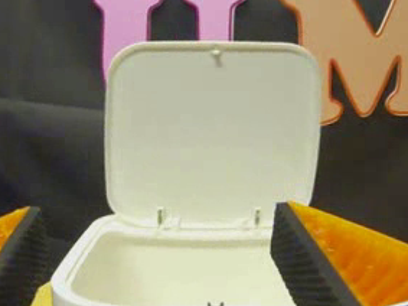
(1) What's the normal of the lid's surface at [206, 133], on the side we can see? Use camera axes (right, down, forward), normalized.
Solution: [0.07, 0.34, -0.94]
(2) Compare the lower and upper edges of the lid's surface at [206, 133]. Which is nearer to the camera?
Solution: upper
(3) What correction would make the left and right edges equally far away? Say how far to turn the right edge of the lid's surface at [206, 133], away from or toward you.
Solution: turn it toward me by 5 degrees
